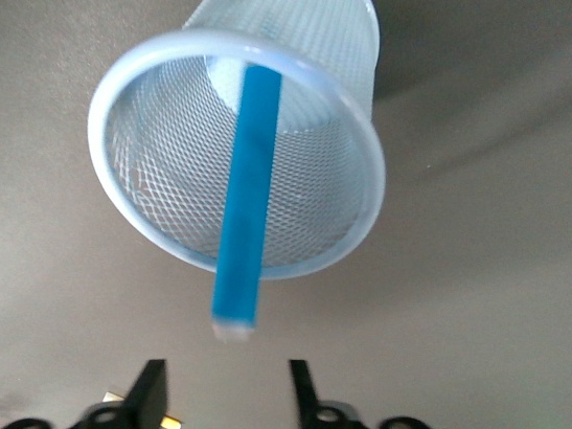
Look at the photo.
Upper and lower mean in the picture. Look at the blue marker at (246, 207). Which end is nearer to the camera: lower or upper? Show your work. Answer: Ends: lower (229, 340); upper (264, 67)
Axis, upper to lower (right, down, forward): x=-0.10, y=0.95, z=-0.29
Result: the lower end
